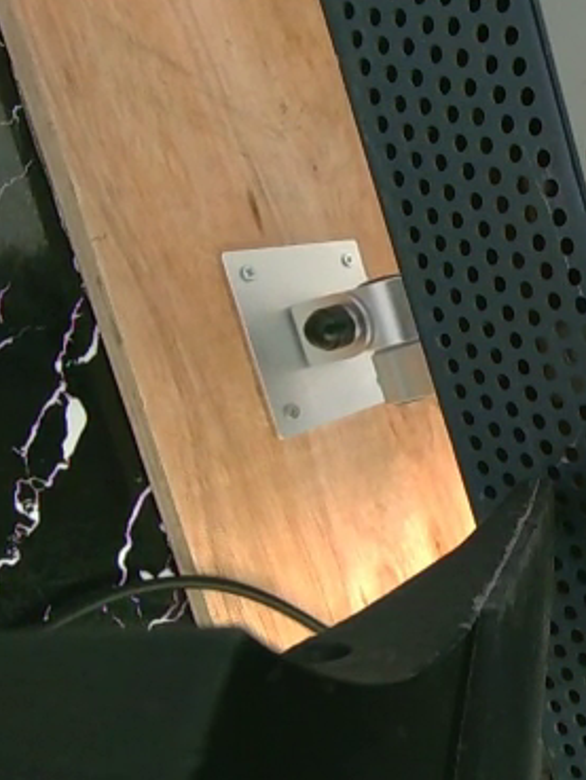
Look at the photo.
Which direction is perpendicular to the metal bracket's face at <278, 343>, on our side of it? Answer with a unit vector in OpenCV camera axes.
x=0.67, y=-0.17, z=-0.72
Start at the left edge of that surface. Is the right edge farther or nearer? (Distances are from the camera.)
farther
